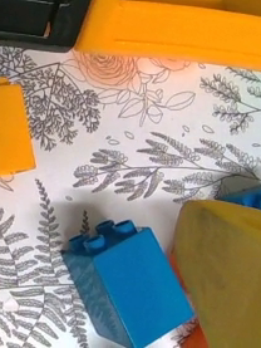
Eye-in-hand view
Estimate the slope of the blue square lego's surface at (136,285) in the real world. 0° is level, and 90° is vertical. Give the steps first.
Normal (right, down, forward): [0.47, -0.13, -0.87]
Up: [0.51, -0.10, -0.85]
Result: 3°.
